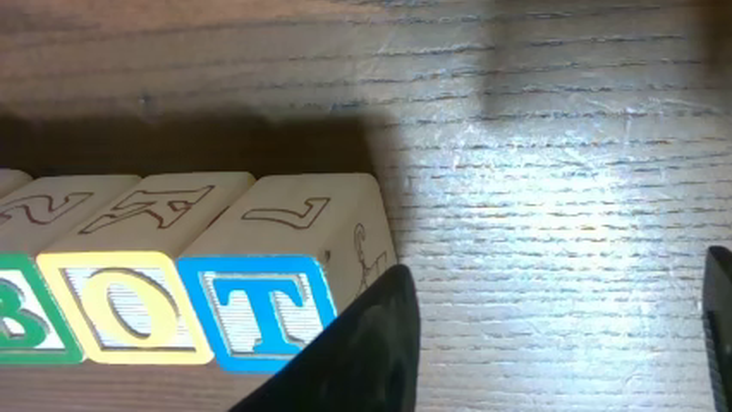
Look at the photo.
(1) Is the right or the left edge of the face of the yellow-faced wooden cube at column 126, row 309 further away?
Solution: The left edge.
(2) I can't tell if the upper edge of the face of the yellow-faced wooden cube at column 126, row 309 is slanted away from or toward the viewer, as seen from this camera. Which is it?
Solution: Toward the viewer.
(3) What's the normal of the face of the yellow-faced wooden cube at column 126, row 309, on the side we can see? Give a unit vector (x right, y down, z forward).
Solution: x=-0.34, y=0.53, z=-0.77
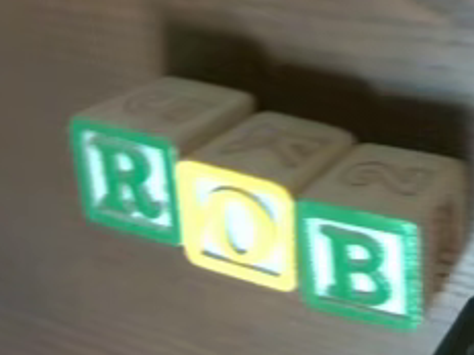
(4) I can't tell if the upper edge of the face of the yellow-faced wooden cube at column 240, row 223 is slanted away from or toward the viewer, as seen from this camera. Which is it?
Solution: Toward the viewer.
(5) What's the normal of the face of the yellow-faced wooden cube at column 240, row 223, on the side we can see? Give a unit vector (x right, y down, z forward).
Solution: x=-0.60, y=0.42, z=-0.68
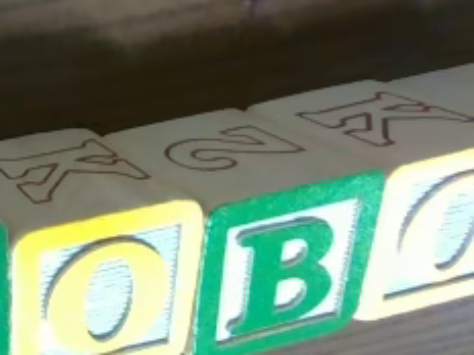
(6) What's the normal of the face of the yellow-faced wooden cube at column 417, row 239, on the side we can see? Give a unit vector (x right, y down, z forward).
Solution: x=0.64, y=0.38, z=-0.67
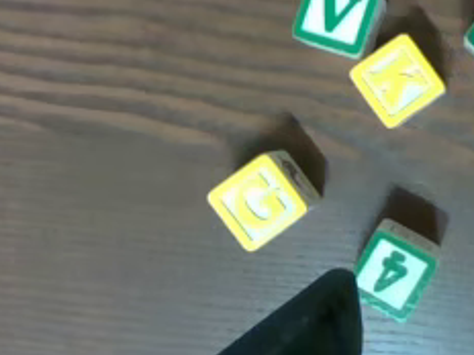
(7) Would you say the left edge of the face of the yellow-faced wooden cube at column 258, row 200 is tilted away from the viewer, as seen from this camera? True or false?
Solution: True.
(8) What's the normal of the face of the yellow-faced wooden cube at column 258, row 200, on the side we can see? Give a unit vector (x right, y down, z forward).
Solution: x=-0.30, y=0.08, z=-0.95
